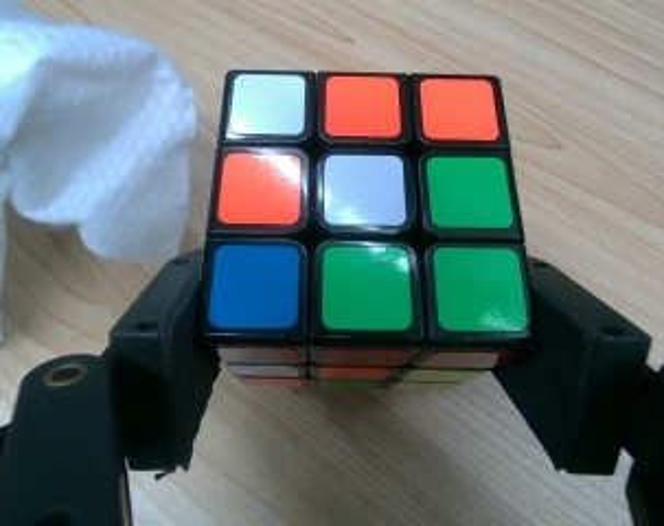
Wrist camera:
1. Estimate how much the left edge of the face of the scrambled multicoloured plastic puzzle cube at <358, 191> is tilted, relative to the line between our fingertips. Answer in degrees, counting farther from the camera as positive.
1
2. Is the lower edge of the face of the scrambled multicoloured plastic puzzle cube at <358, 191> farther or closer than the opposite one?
closer
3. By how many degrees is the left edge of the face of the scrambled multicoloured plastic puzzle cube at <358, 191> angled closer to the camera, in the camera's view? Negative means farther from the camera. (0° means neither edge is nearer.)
6
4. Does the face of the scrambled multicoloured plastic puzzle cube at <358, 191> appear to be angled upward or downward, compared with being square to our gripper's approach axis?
up
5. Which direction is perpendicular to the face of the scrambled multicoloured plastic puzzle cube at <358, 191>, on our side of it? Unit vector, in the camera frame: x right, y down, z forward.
[0.04, -0.39, -0.92]
